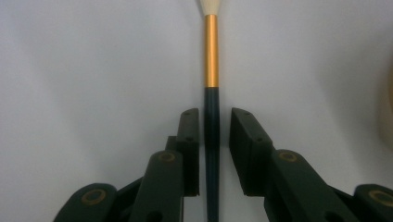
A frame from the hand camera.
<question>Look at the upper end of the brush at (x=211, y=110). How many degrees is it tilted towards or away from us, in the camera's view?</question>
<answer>7° towards</answer>
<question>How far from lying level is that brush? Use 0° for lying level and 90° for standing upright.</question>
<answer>1°</answer>
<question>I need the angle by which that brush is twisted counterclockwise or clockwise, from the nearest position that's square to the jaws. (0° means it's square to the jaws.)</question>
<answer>1° CCW</answer>
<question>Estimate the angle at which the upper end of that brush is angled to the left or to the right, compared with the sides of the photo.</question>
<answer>1° left</answer>
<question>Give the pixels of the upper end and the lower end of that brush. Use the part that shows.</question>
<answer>(x=210, y=0) and (x=212, y=221)</answer>
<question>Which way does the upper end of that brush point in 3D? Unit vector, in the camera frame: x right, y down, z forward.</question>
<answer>x=-0.02, y=-1.00, z=-0.09</answer>
